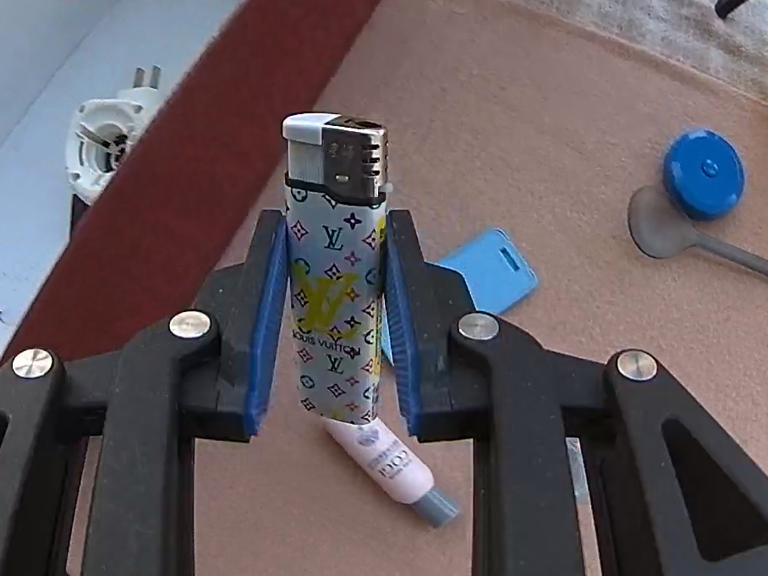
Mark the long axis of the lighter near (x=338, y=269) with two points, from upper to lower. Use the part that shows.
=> (x=341, y=113) and (x=336, y=423)
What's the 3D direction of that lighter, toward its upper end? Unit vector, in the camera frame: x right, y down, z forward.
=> (0.04, -0.90, -0.44)
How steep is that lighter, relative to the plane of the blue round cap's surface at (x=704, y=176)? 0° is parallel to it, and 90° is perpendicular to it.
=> 37 deg
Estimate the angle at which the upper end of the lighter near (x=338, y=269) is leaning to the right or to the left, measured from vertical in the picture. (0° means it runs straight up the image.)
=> right by 1 deg
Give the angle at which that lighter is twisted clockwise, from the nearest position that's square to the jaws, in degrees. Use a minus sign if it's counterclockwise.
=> 1
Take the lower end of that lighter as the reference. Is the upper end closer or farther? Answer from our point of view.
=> closer
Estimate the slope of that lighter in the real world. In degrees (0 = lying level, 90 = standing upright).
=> 38 deg
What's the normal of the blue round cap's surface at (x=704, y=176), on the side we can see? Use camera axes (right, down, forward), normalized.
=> (-0.06, -0.19, -0.98)
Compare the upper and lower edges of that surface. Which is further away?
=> upper
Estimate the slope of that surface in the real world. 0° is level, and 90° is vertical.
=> 2 deg
